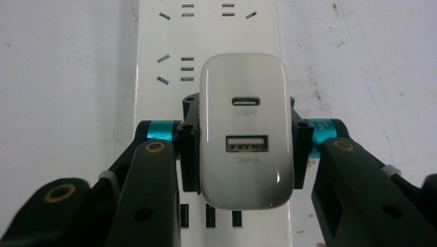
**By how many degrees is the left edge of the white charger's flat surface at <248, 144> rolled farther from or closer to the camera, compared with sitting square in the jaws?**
Farther by 1°

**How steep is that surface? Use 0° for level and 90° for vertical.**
5°

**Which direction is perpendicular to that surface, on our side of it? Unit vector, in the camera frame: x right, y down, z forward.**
x=-0.02, y=-0.09, z=-1.00

